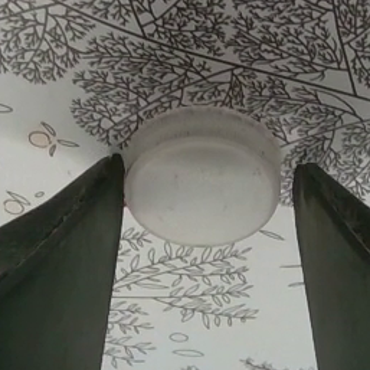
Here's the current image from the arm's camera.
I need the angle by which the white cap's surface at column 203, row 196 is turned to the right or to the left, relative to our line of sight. 4° left
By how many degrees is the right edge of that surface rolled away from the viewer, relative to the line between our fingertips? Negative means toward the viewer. -2
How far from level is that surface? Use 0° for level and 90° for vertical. 8°
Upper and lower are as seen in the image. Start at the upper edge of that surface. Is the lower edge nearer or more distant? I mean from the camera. more distant
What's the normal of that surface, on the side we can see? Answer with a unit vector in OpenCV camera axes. [-0.08, 0.62, -0.78]
